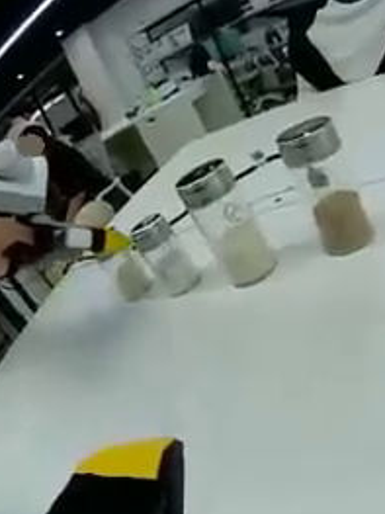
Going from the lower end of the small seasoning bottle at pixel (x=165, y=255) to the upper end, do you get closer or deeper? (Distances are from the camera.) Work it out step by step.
Ends: upper (x=143, y=219); lower (x=187, y=290)
Axis, lower to upper (right, down, forward): [-0.48, -0.79, -0.38]
Result: closer

